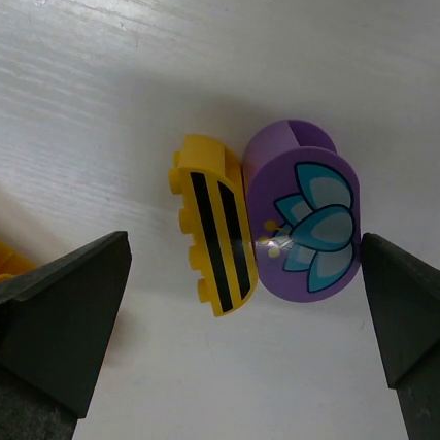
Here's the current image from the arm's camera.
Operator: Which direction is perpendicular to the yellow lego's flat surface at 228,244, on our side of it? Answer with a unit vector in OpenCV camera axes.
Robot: (-0.04, 0.48, -0.87)
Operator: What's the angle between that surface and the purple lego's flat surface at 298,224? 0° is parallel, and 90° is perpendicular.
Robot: 2 deg.
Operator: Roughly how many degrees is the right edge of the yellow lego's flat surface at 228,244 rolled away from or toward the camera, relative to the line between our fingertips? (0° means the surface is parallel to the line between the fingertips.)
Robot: Away by 3 deg.
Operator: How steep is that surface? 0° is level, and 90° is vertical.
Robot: 2 deg.
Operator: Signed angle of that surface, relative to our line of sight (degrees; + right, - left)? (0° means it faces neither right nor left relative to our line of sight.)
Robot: -1
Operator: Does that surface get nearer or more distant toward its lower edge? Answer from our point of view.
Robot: More distant.
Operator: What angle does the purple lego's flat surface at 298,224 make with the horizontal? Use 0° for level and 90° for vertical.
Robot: 2 deg.
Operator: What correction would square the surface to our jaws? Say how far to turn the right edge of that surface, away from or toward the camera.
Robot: Turn it toward the camera by 5 deg.
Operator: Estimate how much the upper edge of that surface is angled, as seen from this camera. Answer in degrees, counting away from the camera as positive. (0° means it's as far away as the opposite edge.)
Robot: -29
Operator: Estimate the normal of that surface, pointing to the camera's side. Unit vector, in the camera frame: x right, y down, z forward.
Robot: (-0.01, 0.47, -0.88)
